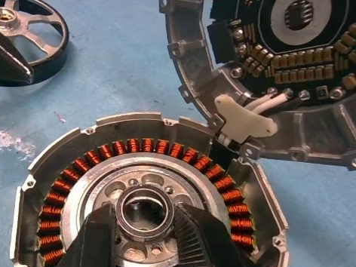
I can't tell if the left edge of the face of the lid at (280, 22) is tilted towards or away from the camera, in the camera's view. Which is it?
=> Away from the camera
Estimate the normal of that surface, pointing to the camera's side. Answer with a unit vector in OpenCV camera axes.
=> [-0.62, 0.26, -0.74]
